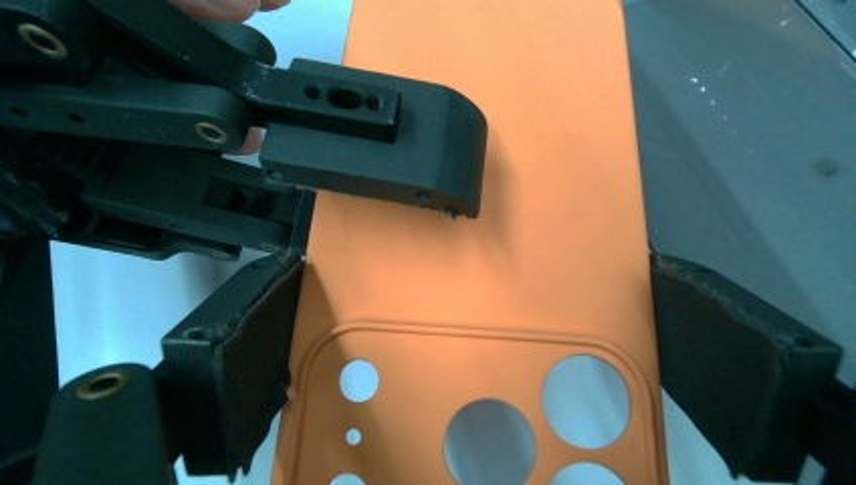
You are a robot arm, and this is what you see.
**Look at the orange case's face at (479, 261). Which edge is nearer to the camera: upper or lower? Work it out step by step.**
Normal (right, down, forward): [-0.01, -0.35, -0.94]
Result: the lower edge

